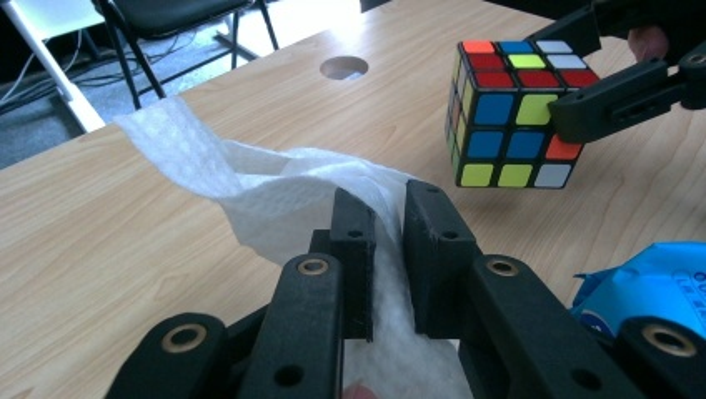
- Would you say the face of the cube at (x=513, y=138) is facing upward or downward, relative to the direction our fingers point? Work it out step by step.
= Normal (right, down, forward): [-0.09, 0.69, -0.71]
Fingers: [0.00, -0.30, 0.95]
Result: Down
